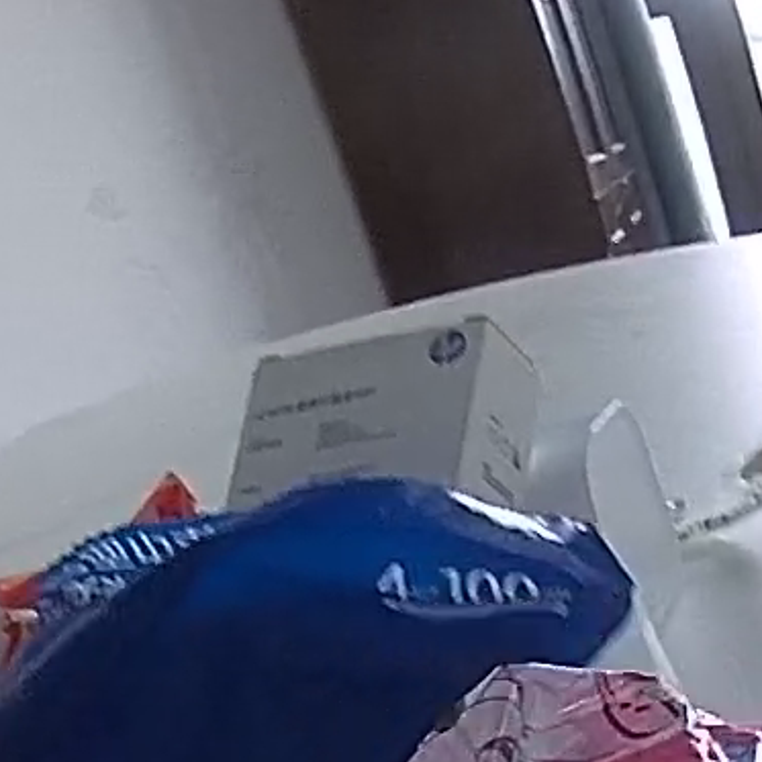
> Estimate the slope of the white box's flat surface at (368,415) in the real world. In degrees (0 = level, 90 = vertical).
41°
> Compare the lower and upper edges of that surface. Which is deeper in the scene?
upper
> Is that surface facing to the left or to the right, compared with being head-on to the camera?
left
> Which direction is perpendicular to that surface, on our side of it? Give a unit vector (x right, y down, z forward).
x=-0.56, y=-0.51, z=-0.66
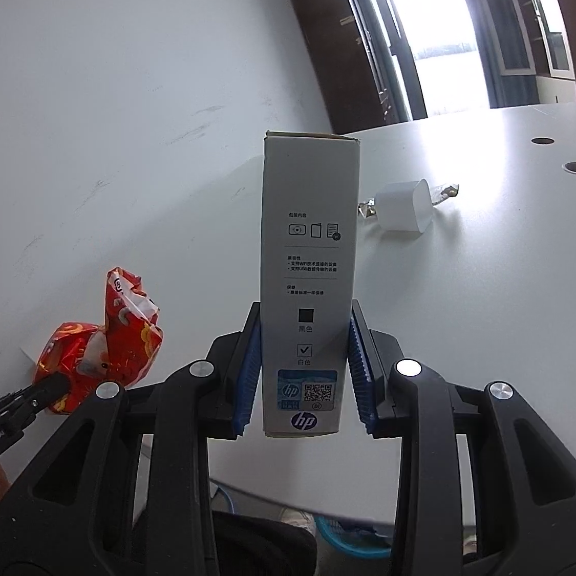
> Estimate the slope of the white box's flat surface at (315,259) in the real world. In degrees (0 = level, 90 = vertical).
72°
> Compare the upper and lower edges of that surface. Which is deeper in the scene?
lower
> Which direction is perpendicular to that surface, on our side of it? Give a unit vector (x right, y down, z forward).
x=-0.01, y=0.28, z=-0.96
